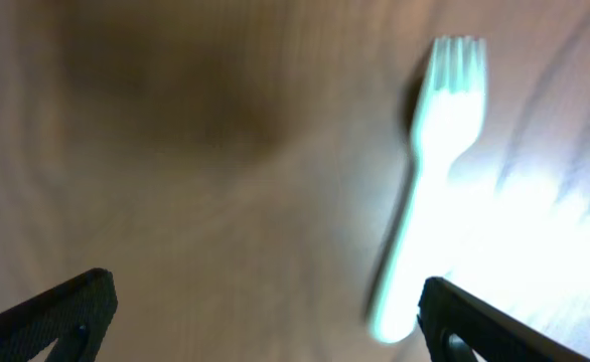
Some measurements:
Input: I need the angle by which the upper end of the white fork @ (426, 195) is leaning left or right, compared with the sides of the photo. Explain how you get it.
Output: Ends: upper (466, 37); lower (386, 343)
Result: right by 15 degrees
